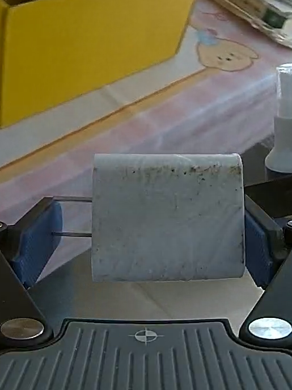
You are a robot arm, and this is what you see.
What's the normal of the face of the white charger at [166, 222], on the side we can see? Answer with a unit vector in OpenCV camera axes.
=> (-0.02, -0.02, -1.00)
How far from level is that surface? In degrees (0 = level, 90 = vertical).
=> 39 degrees
